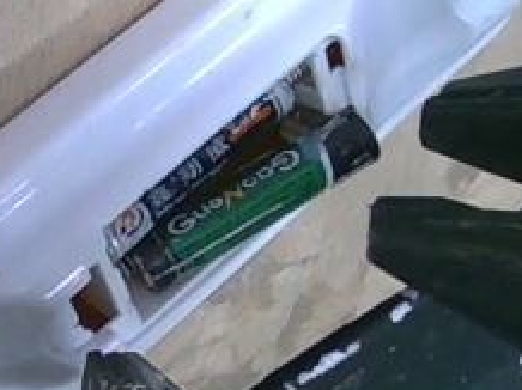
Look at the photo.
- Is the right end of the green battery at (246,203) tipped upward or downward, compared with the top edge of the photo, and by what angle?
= 31° up.
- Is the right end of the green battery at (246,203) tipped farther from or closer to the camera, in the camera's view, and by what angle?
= 19° farther.
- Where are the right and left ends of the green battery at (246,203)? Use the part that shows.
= (371,128) and (128,275)
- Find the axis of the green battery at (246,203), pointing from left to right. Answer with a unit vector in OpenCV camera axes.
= (0.80, -0.50, 0.34)
